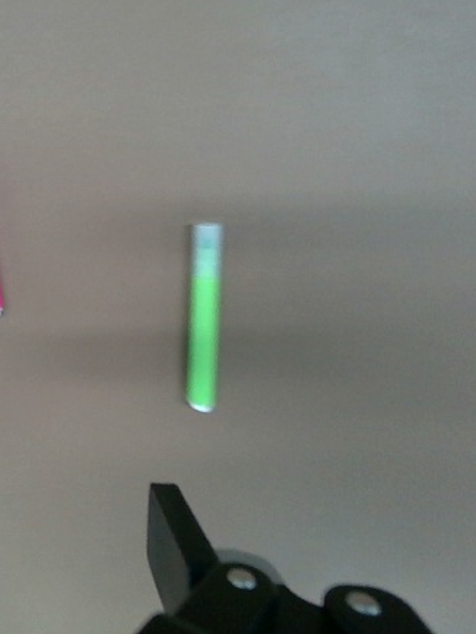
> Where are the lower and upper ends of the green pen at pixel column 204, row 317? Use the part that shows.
column 199, row 411 and column 209, row 224
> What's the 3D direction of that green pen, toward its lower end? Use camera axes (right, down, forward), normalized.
[-0.07, 0.95, 0.32]
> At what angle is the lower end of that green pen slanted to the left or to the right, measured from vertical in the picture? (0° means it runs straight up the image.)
left by 3 deg
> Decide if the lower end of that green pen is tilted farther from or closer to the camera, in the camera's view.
farther
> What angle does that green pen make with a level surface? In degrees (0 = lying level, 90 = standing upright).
0 deg
